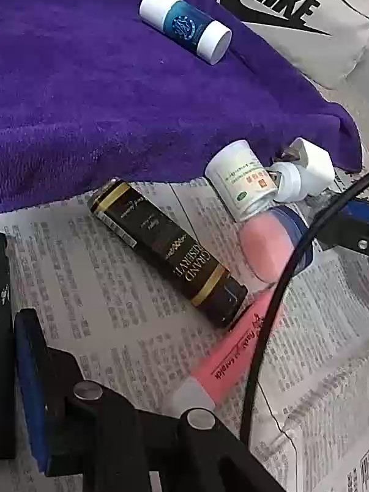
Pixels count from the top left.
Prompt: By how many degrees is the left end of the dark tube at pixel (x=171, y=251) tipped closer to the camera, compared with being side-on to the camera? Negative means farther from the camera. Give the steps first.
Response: Ends: left (x=97, y=191); right (x=242, y=314)
Axis, right to left (right, down, forward): x=-0.78, y=-0.63, z=-0.05
Result: 2

